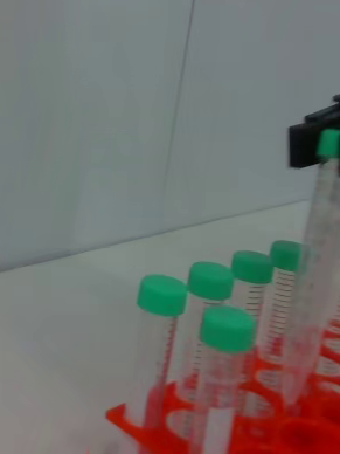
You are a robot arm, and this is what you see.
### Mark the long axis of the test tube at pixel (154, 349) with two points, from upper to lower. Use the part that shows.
(165, 275) and (142, 427)

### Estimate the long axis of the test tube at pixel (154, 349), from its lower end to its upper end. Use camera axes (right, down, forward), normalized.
[0.15, -0.93, -0.33]

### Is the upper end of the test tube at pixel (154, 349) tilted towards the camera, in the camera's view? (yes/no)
yes

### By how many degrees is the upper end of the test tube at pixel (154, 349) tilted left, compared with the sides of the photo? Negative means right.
-9

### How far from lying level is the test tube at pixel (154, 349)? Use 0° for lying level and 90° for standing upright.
88°

